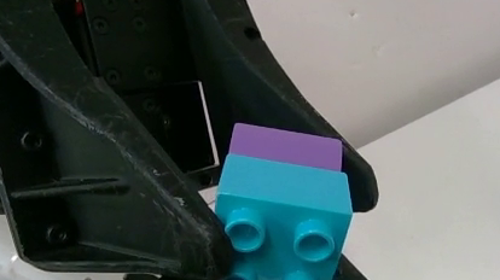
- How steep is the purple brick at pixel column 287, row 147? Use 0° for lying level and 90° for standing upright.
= 41°.
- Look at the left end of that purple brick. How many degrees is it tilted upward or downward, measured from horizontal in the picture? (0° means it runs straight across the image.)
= 9° up.
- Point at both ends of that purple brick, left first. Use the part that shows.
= column 231, row 137 and column 343, row 156
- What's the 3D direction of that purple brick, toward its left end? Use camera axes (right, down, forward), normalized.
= [-0.99, -0.16, -0.02]
